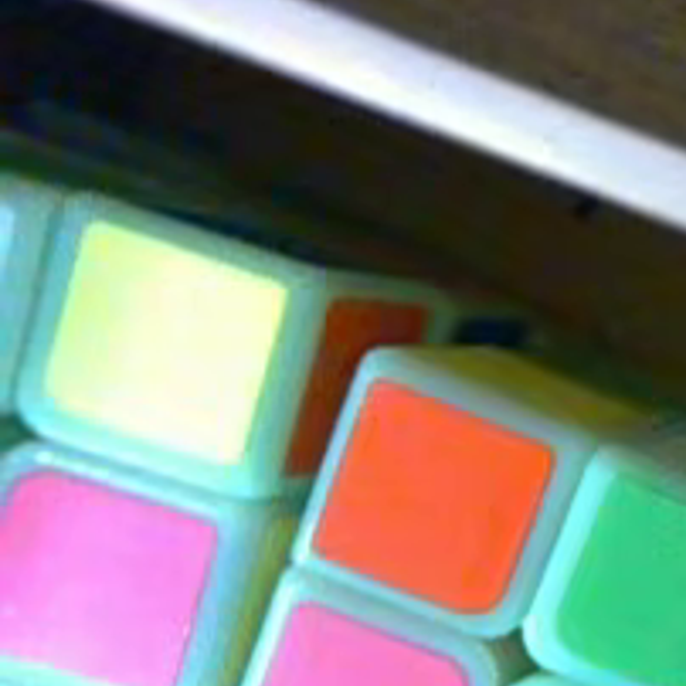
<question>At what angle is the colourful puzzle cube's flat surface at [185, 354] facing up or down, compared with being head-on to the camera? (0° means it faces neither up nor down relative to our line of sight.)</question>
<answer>0°</answer>
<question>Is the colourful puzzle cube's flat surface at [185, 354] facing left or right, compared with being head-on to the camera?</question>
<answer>left</answer>
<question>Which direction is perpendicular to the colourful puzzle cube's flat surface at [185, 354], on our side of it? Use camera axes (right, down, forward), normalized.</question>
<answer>x=-0.48, y=-0.01, z=-0.88</answer>
